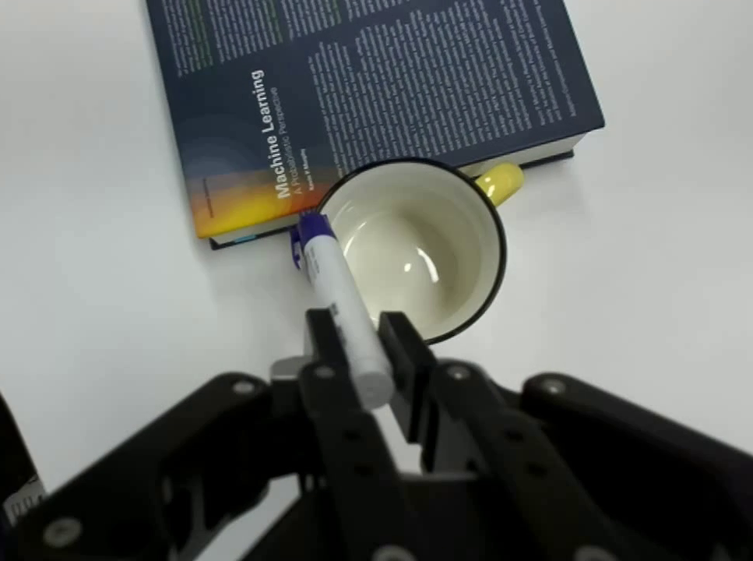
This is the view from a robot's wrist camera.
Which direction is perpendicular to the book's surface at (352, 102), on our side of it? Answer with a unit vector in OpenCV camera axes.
(-0.01, -0.11, -0.99)
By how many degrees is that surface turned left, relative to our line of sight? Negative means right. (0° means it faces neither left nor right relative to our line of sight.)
3
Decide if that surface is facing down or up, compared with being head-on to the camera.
Up.
